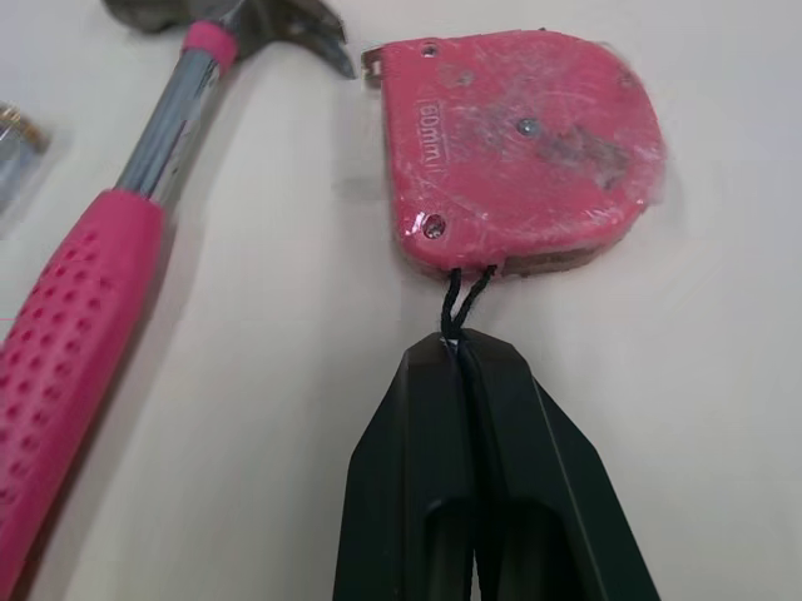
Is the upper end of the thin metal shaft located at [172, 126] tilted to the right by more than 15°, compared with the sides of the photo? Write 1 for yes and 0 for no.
1
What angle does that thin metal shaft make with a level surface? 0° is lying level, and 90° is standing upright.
1°
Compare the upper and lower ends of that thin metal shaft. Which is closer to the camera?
The lower end
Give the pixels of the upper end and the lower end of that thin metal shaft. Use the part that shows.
[208, 53] and [137, 197]
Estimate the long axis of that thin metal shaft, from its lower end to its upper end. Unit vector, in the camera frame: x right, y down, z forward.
x=0.22, y=-0.91, z=0.35
